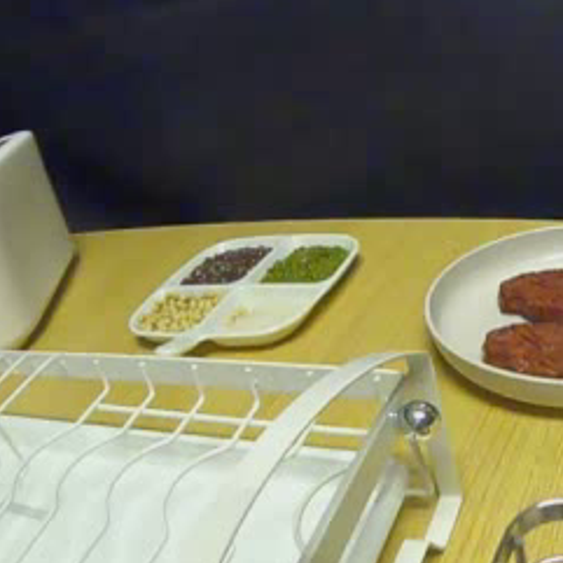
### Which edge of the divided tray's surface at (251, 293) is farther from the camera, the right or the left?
left

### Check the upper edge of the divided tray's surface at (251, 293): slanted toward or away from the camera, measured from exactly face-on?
away

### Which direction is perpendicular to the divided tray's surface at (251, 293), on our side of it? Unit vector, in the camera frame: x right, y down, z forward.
[-0.24, -0.87, -0.44]

